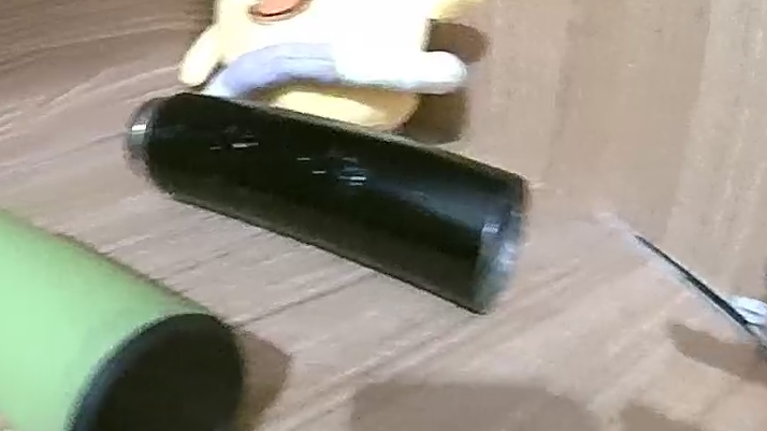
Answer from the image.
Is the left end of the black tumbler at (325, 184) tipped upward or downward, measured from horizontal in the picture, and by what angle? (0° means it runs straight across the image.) up by 18°
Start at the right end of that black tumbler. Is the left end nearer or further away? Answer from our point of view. further away
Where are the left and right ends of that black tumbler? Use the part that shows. (127, 130) and (515, 260)
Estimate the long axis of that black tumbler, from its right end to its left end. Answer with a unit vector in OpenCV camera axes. (-0.87, -0.31, 0.39)
